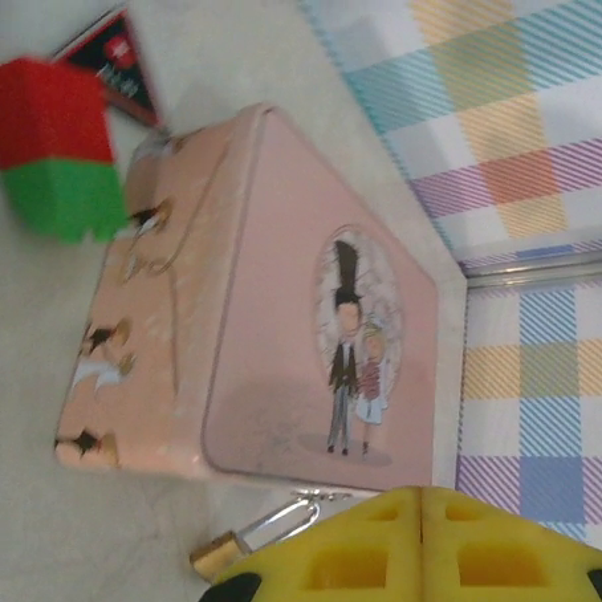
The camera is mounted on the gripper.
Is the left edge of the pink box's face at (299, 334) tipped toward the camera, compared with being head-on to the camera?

Yes

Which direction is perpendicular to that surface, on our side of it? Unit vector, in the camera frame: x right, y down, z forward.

(0.82, -0.10, -0.57)

